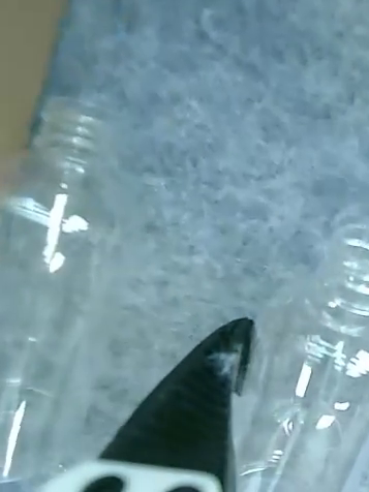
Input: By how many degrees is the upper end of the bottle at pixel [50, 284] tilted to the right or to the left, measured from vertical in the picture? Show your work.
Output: Ends: upper [71, 99]; lower [31, 484]
Result: 6° right.
